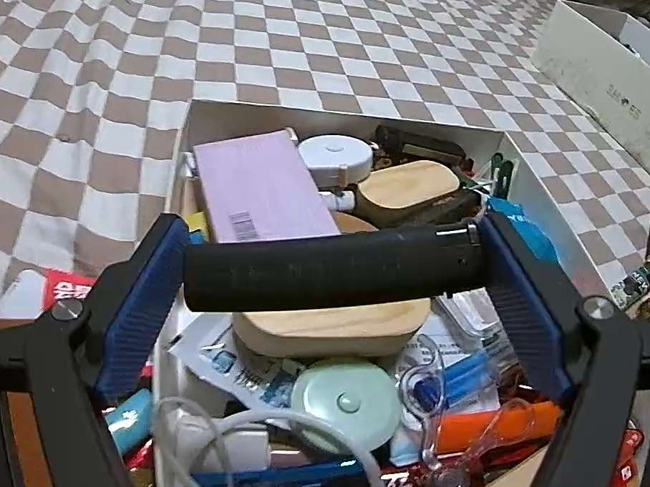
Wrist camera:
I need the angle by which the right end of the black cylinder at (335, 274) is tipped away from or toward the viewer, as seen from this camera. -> 4 deg toward the viewer
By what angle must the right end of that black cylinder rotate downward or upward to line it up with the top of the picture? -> turn it 5 deg downward
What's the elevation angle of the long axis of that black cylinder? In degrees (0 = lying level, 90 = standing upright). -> 21 deg
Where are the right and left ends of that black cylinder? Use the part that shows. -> (487, 252) and (182, 281)
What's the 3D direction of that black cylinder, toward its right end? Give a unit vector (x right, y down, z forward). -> (0.99, -0.10, -0.07)
